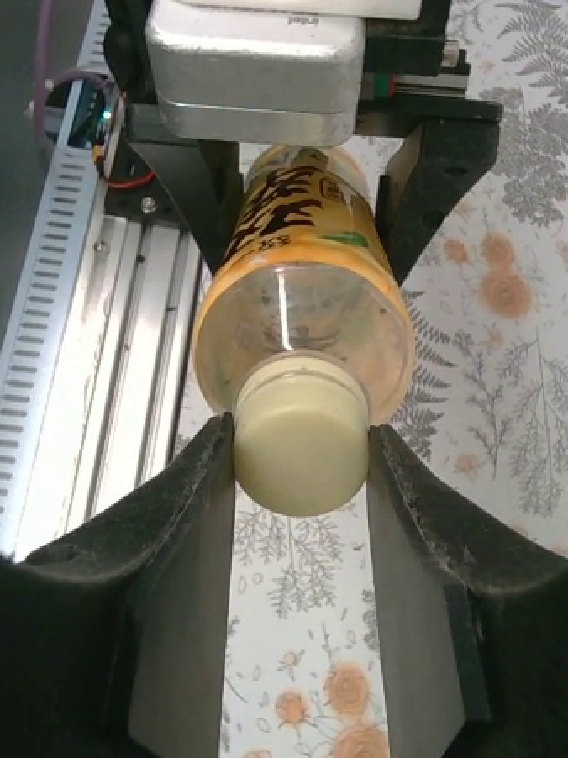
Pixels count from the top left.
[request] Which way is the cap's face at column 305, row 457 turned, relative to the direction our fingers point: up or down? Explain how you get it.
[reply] Normal (right, down, forward): (0.00, 0.44, -0.90)
Fingers: (0.03, -0.79, 0.61)
Result: up
